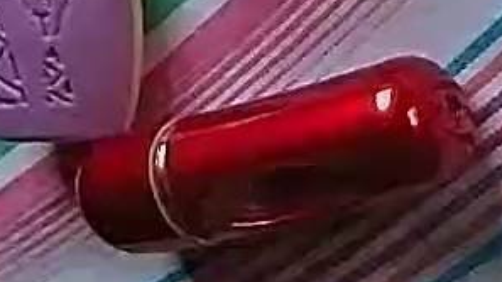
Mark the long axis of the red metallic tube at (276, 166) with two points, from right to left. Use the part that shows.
(473, 106) and (73, 206)
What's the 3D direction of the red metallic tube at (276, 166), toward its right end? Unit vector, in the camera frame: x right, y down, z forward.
[0.84, -0.24, -0.49]
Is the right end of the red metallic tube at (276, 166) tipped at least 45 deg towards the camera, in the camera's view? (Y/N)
N
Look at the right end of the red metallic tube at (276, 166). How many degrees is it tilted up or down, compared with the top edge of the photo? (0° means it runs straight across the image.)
14 deg up
